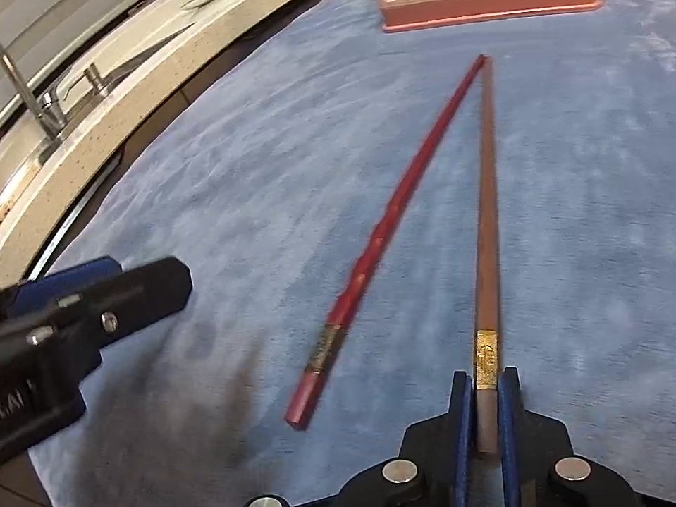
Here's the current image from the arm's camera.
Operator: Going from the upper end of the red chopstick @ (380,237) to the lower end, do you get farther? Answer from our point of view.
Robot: No.
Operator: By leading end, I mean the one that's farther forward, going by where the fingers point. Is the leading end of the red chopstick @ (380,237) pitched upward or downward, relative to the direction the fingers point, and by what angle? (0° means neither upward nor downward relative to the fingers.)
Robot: 42° upward.
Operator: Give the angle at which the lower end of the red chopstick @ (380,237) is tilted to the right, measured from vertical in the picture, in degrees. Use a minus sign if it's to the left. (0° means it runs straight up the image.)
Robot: -27
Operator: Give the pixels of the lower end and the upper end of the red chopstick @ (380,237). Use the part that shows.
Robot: (293,427) and (483,55)
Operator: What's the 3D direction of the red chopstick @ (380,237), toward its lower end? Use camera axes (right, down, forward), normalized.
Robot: [-0.43, 0.78, -0.46]
